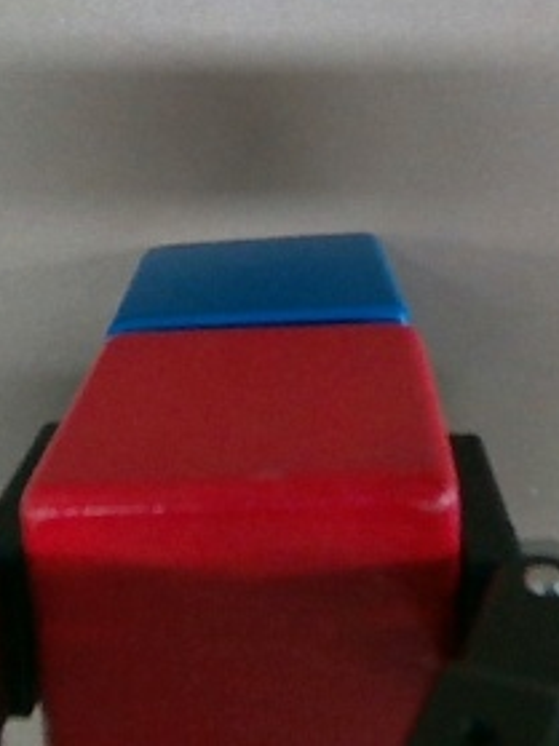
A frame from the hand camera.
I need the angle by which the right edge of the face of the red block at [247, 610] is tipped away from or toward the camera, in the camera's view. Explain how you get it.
Normal (right, down, forward): (-0.02, 0.43, -0.90)
Result: toward by 3°
